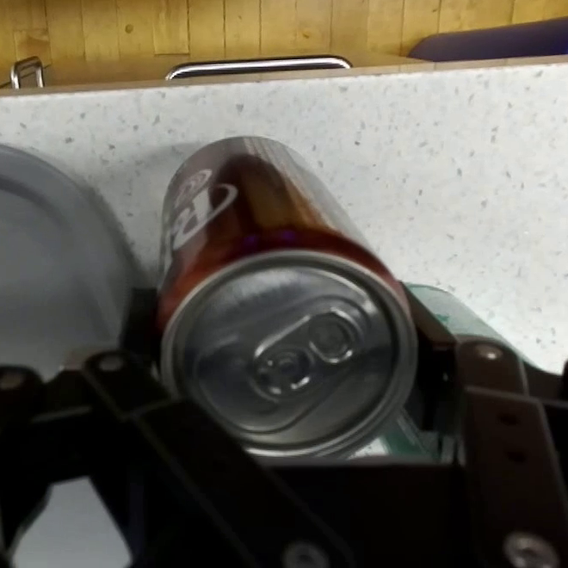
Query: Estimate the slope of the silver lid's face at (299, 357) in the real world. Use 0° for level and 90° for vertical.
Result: 6 degrees
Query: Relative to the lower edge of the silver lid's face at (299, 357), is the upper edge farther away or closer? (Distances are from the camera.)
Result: closer
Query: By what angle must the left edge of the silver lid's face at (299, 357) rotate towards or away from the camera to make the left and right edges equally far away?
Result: turn it away from the camera by 10 degrees
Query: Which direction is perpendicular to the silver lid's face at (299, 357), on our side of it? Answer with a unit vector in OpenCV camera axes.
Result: x=0.15, y=0.28, z=-0.95
